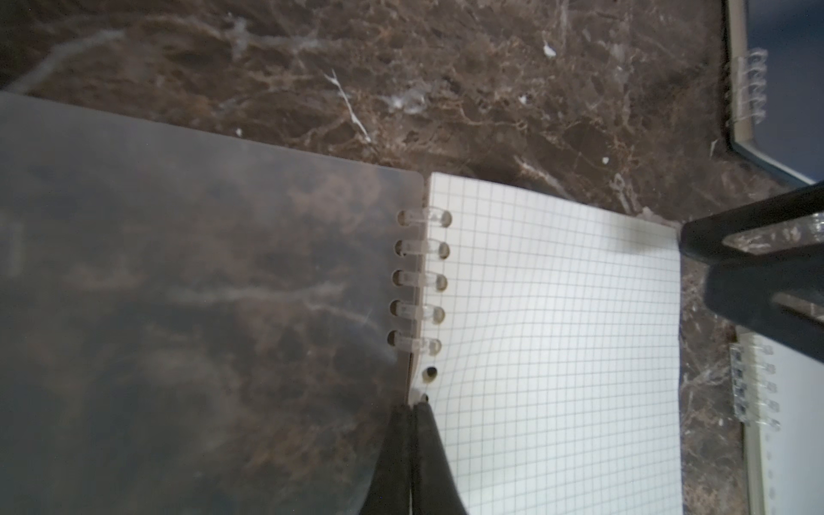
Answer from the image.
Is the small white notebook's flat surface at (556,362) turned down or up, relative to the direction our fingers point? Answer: Up.
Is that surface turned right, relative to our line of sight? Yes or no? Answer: Yes.
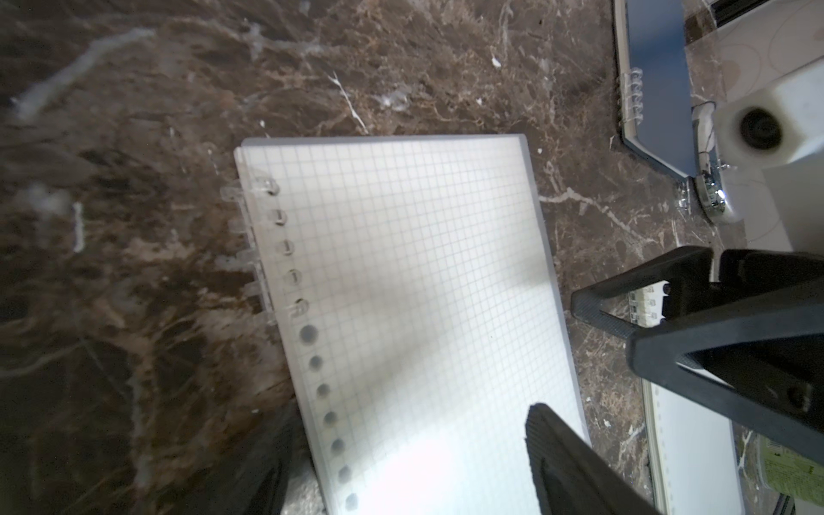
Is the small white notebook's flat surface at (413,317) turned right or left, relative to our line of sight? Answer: Right.
